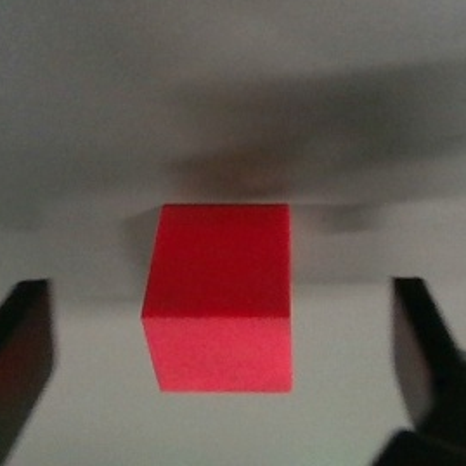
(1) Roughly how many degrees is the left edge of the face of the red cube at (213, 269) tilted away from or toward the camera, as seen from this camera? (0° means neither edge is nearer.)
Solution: away from the camera by 5°
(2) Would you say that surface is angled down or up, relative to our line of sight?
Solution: up
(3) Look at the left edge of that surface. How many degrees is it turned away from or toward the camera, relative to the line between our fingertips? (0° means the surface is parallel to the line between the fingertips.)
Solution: 0°
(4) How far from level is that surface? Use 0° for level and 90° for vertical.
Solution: 89°
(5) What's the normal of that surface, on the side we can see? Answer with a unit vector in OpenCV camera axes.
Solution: [-0.05, -0.61, -0.79]
